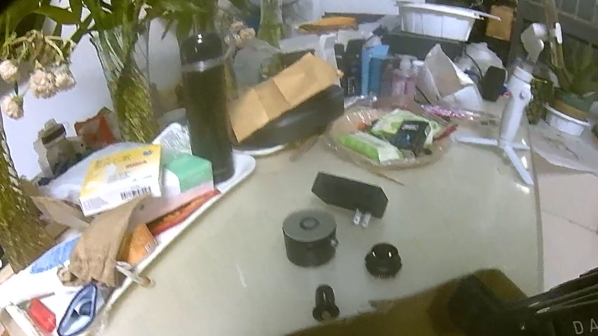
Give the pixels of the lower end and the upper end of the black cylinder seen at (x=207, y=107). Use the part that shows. (x=221, y=182) and (x=198, y=33)
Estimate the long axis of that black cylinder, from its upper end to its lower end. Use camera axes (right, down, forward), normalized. (0.08, 0.90, 0.43)
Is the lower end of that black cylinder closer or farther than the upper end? Farther.
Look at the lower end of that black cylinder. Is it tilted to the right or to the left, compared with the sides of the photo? Right.
